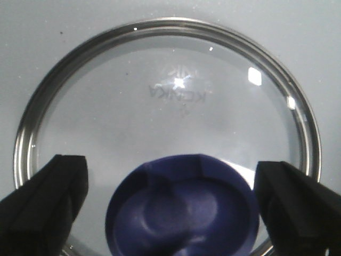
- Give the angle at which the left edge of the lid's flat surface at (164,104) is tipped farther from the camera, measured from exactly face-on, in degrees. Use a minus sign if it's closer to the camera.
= -2
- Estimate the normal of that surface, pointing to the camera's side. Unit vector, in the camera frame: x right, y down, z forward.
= (0.06, 0.23, -0.97)
